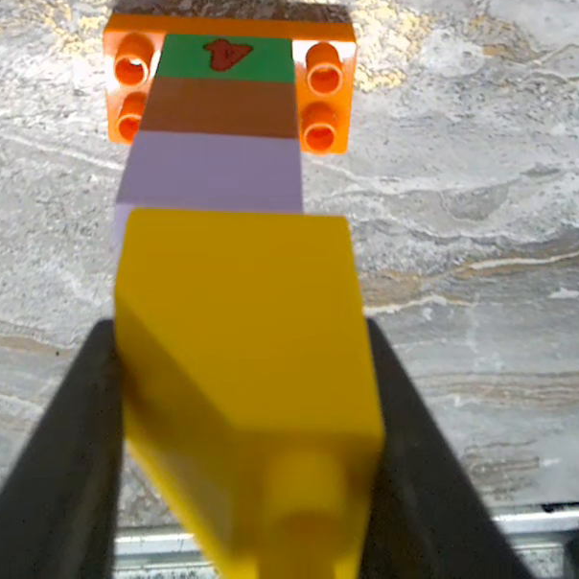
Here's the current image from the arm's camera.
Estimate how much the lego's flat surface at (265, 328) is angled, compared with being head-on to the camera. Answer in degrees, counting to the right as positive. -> 1
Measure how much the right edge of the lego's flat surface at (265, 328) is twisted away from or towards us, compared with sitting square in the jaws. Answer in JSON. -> {"direction": "towards", "degrees": 1}
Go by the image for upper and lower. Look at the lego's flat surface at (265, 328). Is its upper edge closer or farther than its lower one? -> Farther.
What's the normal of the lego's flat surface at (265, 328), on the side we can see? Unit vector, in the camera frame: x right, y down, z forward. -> [0.04, -0.51, -0.86]
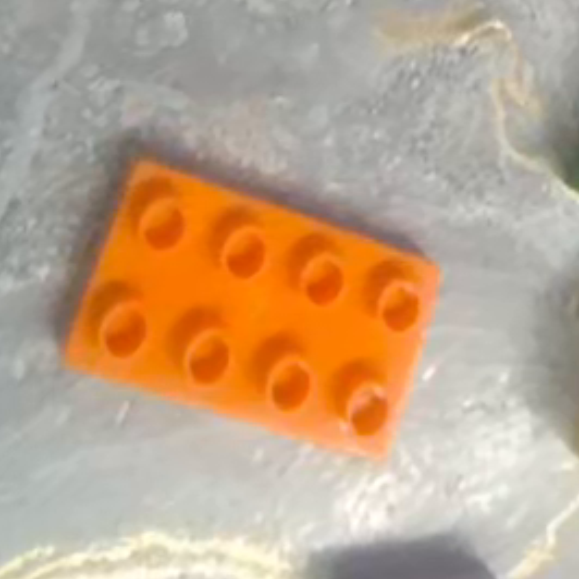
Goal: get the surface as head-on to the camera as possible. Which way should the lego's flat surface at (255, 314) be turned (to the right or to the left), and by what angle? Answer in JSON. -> {"turn": "left", "degrees": 11}
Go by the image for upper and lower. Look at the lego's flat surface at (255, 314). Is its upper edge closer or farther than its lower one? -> Closer.
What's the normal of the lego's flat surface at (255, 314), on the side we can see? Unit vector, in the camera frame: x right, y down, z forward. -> [0.20, 0.22, -0.96]
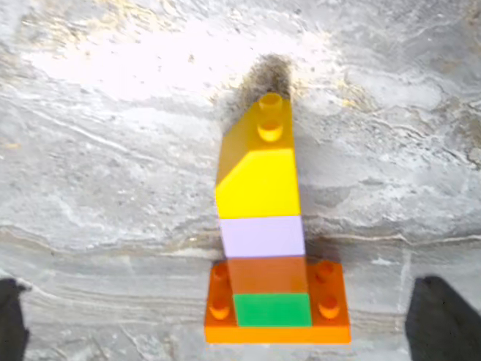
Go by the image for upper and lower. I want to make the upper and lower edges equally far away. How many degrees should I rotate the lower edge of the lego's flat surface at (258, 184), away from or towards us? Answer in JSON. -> {"turn": "towards", "degrees": 40}
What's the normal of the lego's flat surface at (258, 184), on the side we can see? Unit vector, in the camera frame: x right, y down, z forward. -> [-0.10, 0.64, -0.77]
